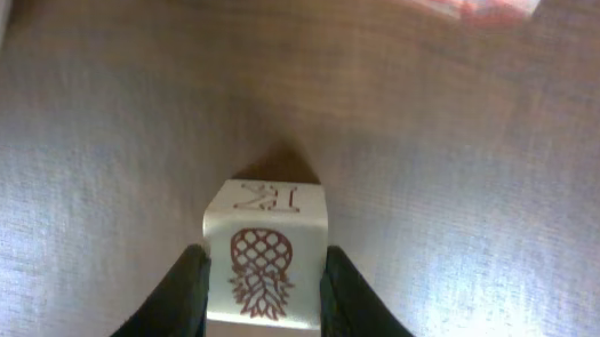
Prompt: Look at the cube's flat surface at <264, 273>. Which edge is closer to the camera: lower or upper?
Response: upper

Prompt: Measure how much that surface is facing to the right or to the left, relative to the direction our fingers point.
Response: left by 6°

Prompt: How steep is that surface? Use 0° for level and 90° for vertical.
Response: 10°

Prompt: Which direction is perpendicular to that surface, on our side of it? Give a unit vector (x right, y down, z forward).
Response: (0.00, 0.13, -0.99)

